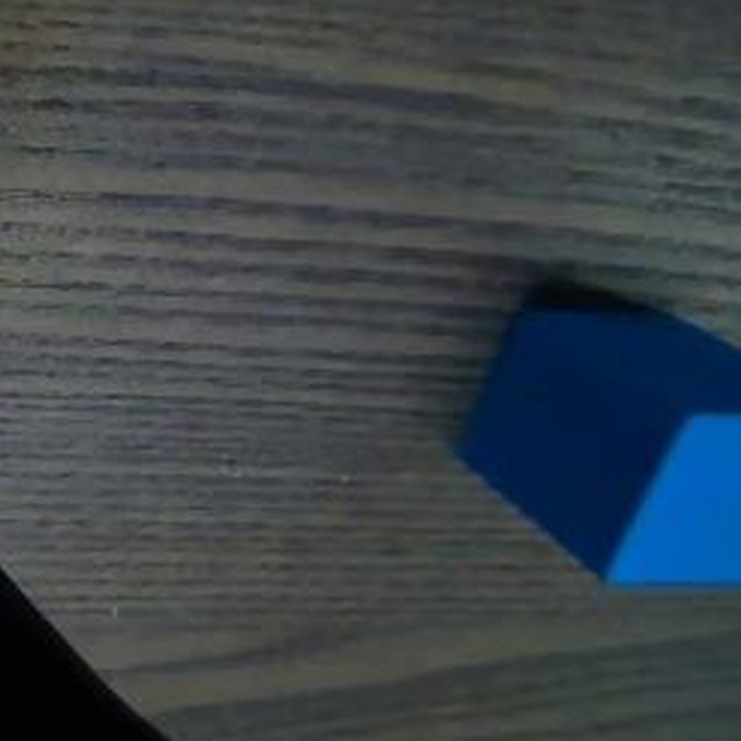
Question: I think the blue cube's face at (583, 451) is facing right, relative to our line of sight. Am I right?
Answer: No

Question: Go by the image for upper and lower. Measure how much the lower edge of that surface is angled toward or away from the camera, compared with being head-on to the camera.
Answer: 3° away

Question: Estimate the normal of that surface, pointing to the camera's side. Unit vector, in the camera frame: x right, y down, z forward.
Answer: [-0.79, 0.00, -0.62]

